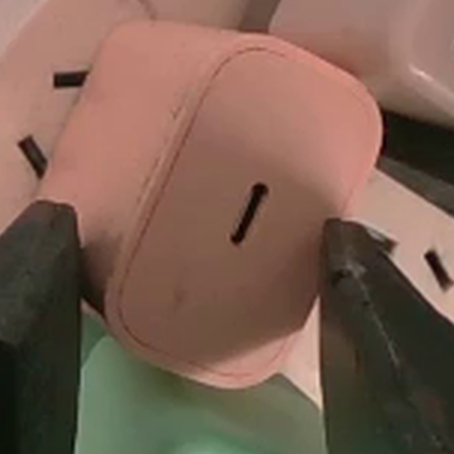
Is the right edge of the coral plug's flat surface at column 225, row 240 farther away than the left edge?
Yep.
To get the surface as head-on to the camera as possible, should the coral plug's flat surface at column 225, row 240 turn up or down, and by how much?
Turn it 14° up.
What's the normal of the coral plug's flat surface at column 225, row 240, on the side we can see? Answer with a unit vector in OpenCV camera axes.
[0.36, 0.22, -0.91]
